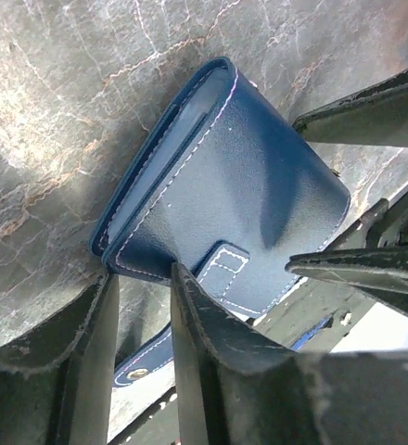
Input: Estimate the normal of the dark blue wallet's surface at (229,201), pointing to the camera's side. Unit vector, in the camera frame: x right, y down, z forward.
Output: (0.56, 0.47, -0.68)
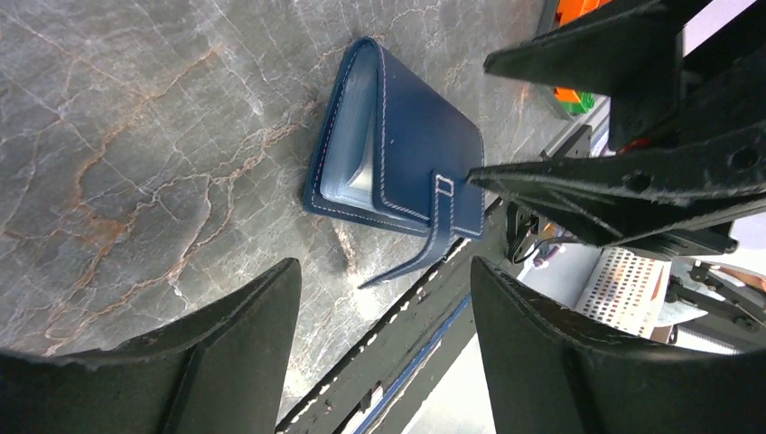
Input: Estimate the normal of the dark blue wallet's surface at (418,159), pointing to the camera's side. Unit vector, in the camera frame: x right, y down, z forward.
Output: (0.76, -0.12, -0.63)
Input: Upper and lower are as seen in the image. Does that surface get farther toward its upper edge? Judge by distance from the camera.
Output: yes
